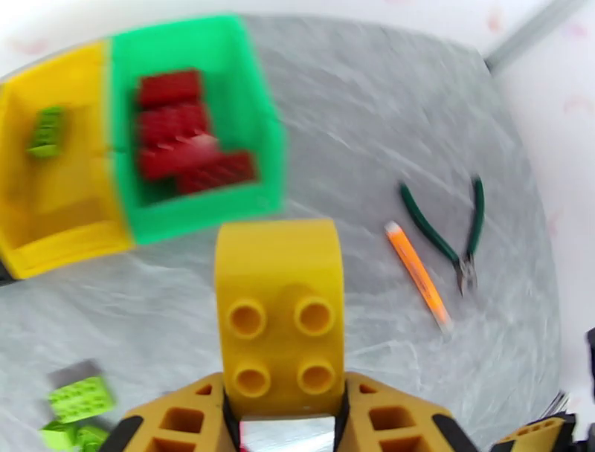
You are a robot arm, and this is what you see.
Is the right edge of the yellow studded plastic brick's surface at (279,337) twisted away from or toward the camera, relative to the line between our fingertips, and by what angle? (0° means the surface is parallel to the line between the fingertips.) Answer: 2 degrees away from the camera
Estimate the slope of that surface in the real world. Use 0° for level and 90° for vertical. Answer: 18 degrees
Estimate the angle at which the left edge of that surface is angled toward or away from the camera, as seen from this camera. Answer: 1 degree toward the camera
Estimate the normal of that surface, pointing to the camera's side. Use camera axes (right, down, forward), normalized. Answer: [0.07, 0.01, -1.00]
